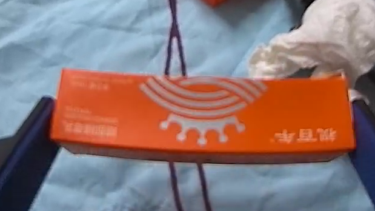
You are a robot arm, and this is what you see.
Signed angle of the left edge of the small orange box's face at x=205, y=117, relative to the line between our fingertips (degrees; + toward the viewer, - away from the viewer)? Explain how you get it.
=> Normal (right, down, forward): [0.00, -0.34, -0.94]
Line between the fingertips: [1.00, 0.01, -0.02]
Result: 1
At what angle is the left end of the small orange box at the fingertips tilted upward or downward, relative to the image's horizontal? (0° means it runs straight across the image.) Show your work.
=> Ends: left x=51, y=109; right x=354, y=118
Result: 2° upward
